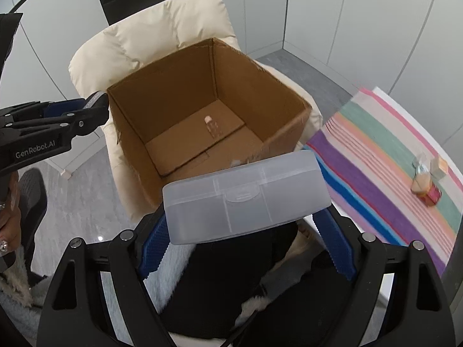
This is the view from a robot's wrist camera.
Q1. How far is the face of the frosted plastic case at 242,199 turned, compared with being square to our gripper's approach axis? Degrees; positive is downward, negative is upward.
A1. -37

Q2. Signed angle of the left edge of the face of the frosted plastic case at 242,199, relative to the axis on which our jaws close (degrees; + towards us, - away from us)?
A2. -2

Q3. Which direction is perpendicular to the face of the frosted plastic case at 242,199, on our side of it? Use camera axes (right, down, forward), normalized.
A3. x=-0.10, y=-0.23, z=-0.97

